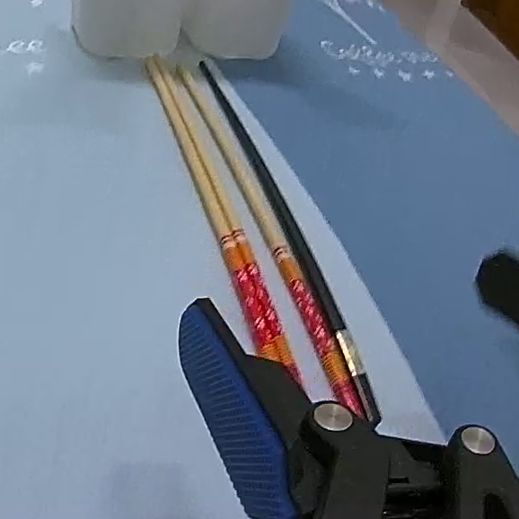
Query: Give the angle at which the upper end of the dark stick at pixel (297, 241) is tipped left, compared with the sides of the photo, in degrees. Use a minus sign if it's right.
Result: 26
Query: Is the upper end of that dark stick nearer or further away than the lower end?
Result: further away
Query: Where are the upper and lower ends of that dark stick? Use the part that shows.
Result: (199, 63) and (376, 426)
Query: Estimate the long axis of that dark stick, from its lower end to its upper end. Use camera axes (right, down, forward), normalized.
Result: [-0.34, -0.76, 0.56]
